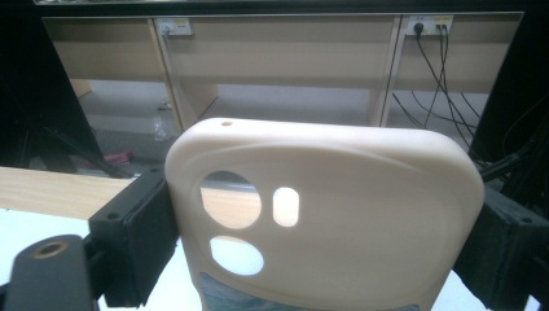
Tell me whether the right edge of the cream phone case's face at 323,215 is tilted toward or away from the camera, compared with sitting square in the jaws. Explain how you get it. Normal (right, down, forward): (-0.17, 0.37, -0.91)
Line between the fingertips: (1.00, 0.01, 0.01)
Result: toward the camera
